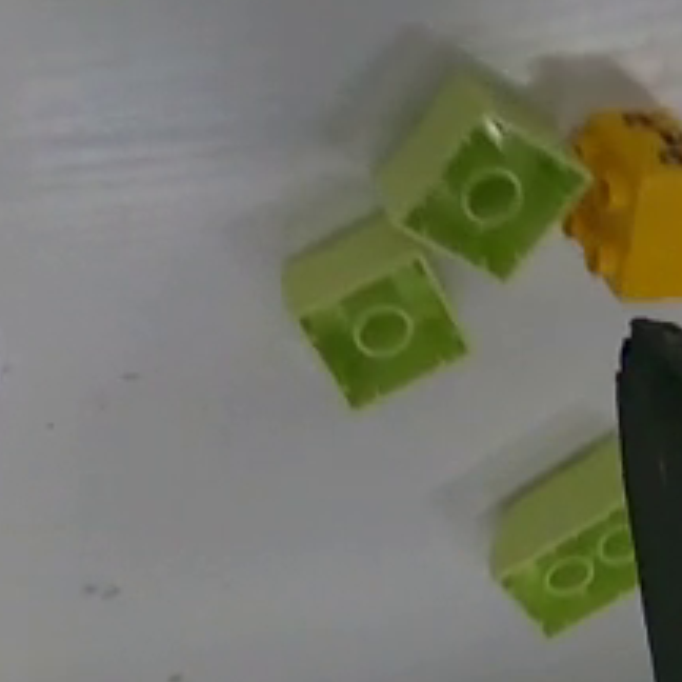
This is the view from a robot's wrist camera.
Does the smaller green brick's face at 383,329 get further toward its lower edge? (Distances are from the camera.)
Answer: Yes
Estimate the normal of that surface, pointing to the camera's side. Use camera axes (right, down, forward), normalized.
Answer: [0.14, 0.49, -0.86]
